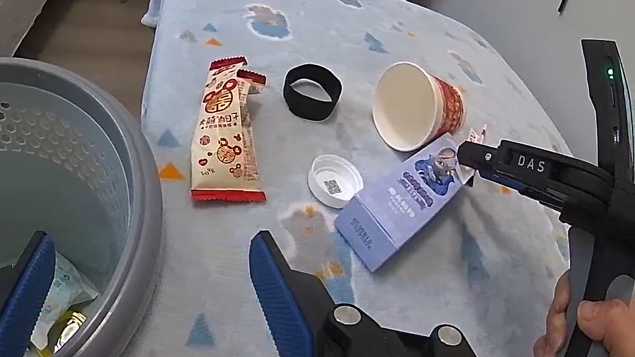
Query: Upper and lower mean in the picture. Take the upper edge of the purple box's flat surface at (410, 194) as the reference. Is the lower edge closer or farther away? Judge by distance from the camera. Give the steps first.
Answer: Normal (right, down, forward): [0.40, -0.60, -0.69]
Result: Closer.
